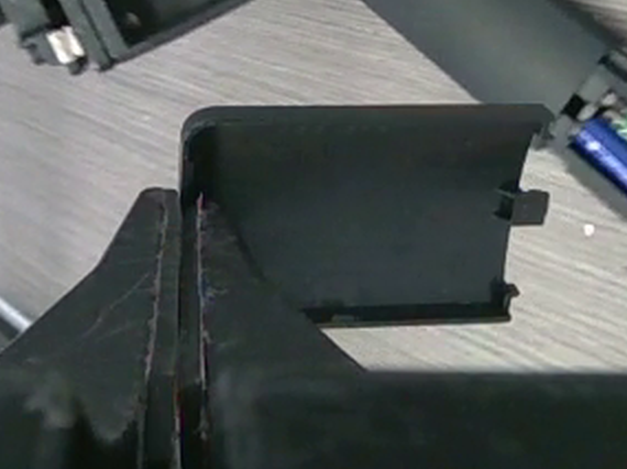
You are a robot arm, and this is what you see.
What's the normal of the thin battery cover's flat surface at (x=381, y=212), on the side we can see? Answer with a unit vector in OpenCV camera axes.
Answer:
[0.15, 0.50, -0.85]
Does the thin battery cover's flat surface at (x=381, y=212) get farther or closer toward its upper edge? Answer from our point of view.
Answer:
Closer
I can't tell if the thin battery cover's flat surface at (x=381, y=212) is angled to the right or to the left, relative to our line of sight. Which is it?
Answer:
To the right
